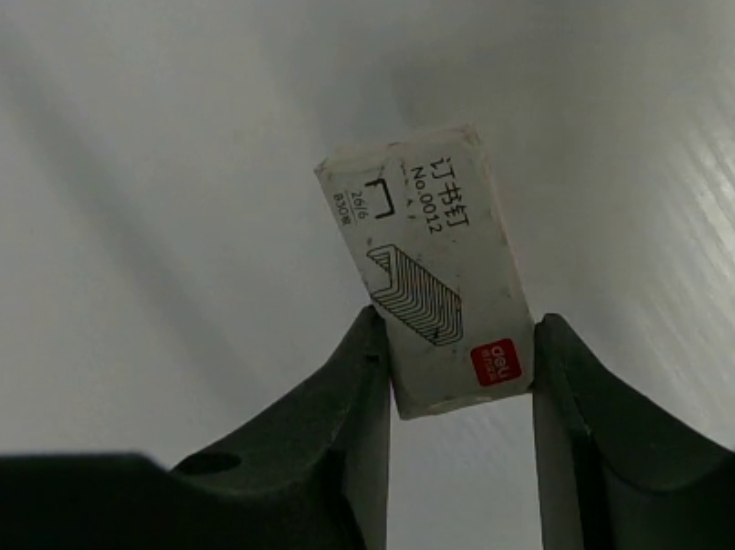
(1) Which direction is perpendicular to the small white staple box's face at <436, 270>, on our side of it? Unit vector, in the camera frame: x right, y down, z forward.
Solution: x=-0.13, y=0.28, z=-0.95
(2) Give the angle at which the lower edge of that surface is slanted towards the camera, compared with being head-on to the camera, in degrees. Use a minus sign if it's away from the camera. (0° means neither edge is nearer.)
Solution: -16
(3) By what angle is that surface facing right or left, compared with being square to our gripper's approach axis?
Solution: 1° right
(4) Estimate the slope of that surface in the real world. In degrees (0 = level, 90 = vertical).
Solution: 12°
